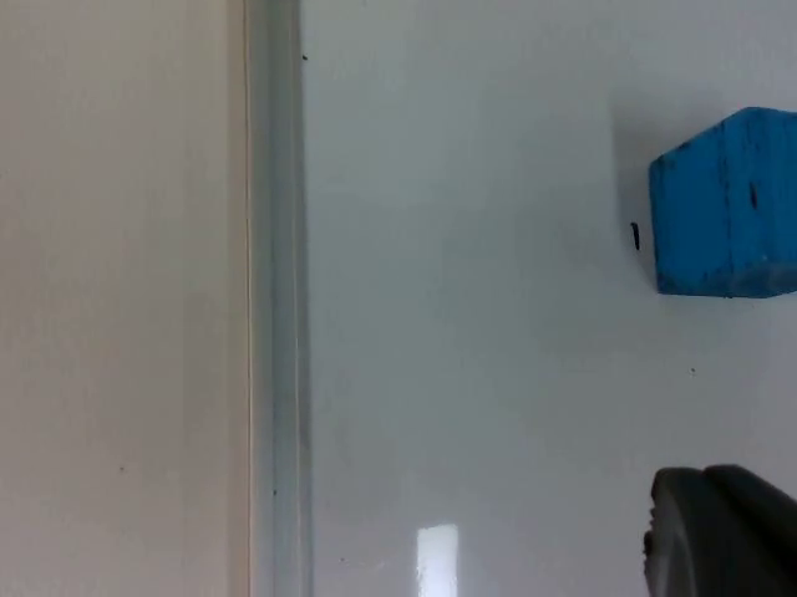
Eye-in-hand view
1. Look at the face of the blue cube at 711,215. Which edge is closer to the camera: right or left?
The right edge
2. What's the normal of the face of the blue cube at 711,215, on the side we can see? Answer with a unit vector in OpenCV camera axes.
[-0.95, -0.03, -0.31]
